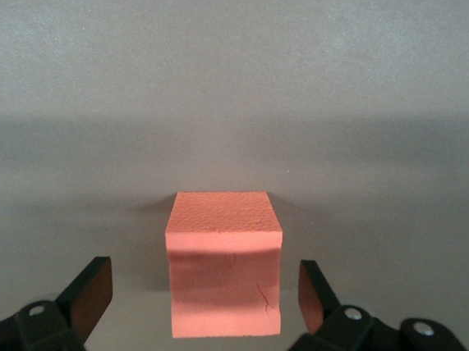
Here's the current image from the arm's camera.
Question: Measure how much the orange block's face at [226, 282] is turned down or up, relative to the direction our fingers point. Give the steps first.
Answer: Normal (right, down, forward): (0.04, 0.25, -0.97)
Fingers: (-0.02, -0.14, 0.99)
Result: down by 6 deg

